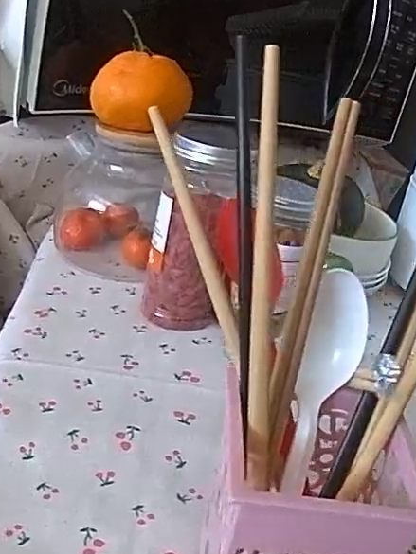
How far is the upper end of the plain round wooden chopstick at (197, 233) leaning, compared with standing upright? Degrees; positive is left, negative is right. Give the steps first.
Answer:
Ends: upper (151, 107); lower (241, 361)
Axis, lower to upper (right, down, forward): (-0.32, -0.95, -0.01)
Up: (0.18, -0.89, -0.42)
Result: 32
